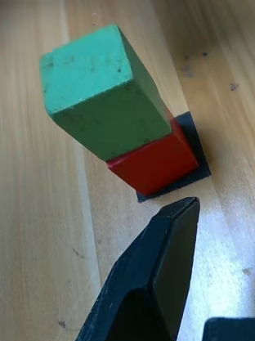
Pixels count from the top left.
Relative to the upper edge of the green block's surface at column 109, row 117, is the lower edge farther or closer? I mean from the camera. farther
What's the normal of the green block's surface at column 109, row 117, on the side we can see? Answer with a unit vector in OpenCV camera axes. x=0.17, y=0.76, z=-0.63
